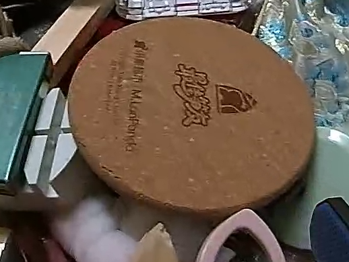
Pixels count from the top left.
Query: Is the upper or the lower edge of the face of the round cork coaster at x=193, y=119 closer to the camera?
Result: the lower edge
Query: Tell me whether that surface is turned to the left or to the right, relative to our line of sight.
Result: to the right
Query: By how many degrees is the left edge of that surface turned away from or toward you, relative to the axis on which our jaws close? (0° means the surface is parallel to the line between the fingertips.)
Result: 2 degrees toward me
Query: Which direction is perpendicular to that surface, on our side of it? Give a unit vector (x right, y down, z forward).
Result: x=0.12, y=-0.58, z=-0.81
